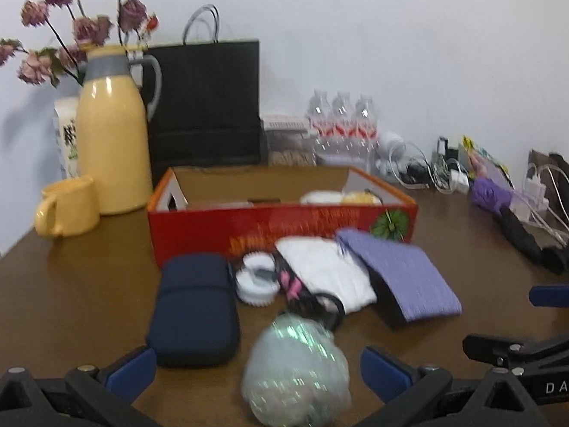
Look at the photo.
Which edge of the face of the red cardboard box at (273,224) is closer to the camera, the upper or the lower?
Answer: The upper edge.
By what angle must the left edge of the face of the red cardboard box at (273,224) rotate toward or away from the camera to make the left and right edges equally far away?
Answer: Turn it away from the camera by 12°.
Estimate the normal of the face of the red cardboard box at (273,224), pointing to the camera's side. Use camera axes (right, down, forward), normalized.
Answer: x=0.21, y=0.38, z=-0.90
